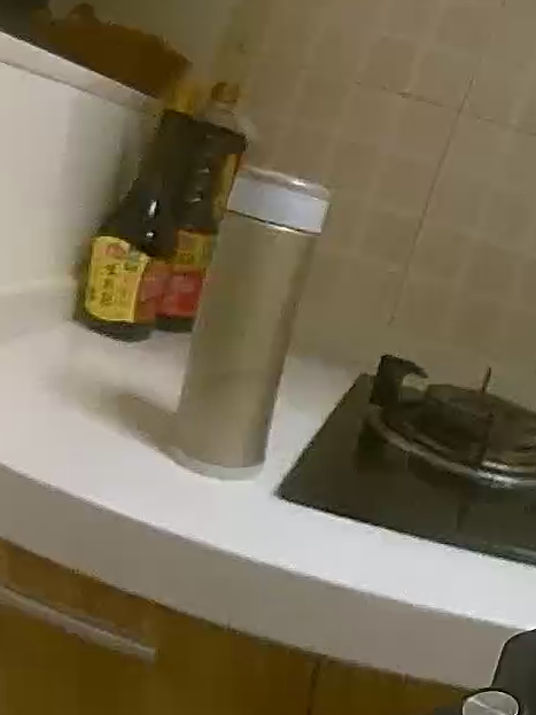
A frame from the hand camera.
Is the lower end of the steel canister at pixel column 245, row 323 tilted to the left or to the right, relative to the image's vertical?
To the left
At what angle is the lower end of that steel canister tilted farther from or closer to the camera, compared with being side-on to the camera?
10° farther from the camera
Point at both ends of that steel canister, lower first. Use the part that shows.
column 213, row 475 and column 290, row 175
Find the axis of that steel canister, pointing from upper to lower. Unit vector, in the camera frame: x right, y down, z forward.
[-0.25, 0.95, 0.21]
